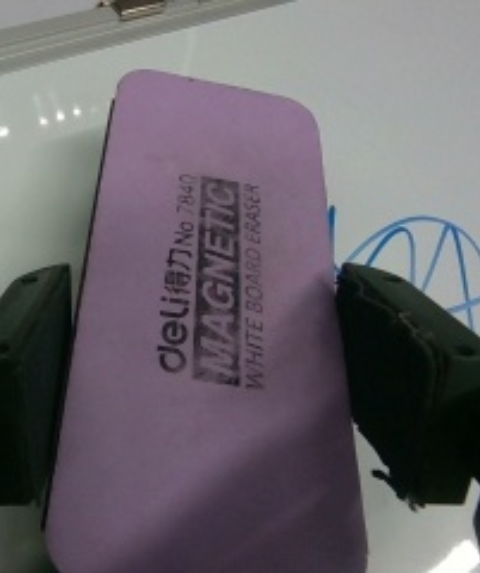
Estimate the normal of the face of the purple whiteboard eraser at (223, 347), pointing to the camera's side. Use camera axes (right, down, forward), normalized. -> (0.28, -0.46, -0.84)
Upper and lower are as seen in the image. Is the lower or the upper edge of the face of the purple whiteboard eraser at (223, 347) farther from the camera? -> Upper
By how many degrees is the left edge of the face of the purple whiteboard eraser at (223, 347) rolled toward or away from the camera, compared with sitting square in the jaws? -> 8° toward
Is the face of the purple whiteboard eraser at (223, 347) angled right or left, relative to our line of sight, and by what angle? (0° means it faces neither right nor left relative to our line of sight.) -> 16° right
